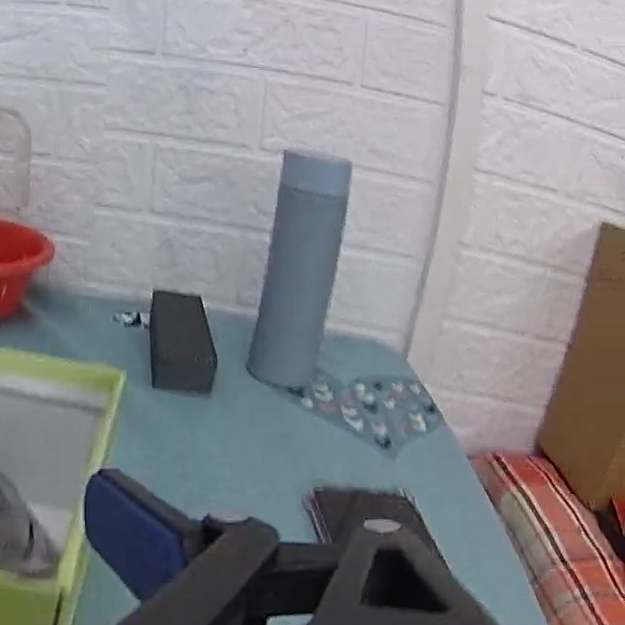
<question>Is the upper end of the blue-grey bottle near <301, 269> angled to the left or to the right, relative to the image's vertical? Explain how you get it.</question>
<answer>Ends: upper <317, 153>; lower <277, 385>
Result: right</answer>
